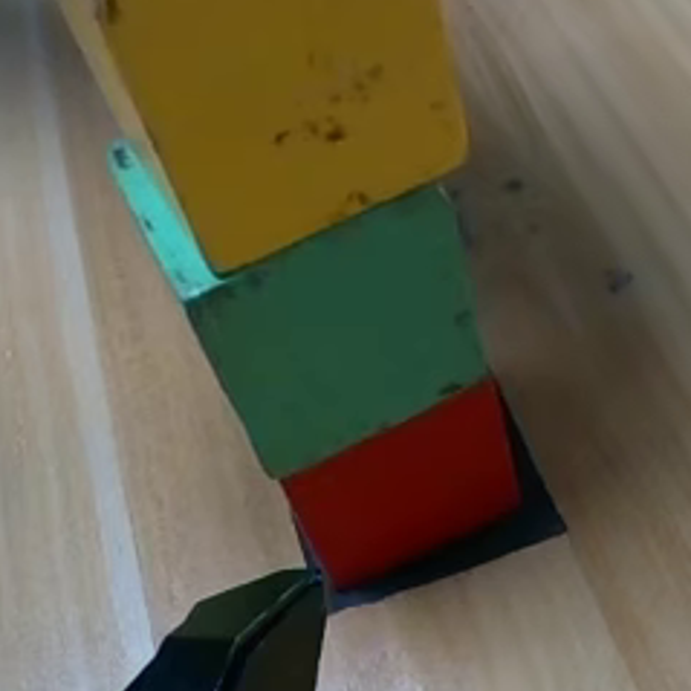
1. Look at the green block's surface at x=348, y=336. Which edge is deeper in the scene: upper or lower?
lower
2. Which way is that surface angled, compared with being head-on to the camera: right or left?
right
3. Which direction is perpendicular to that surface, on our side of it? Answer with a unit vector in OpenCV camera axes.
(0.34, 0.60, -0.72)
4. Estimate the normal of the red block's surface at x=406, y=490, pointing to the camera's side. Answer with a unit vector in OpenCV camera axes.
(0.33, 0.62, -0.71)
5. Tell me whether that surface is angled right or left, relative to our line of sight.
right
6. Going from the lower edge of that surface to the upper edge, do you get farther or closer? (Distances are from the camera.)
closer
